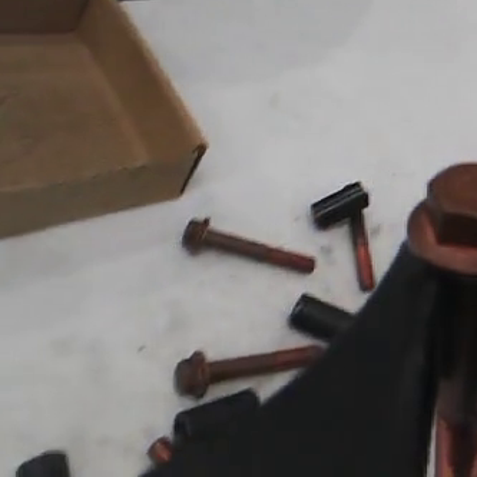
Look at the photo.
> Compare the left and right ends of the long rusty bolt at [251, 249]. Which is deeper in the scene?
Right
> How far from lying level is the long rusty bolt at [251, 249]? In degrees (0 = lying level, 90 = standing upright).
5 deg
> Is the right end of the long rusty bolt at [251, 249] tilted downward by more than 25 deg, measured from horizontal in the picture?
No
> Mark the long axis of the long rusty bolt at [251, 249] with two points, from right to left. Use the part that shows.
[314, 266] and [184, 232]
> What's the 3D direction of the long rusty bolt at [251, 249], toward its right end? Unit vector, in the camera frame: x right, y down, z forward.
[0.93, 0.29, 0.21]
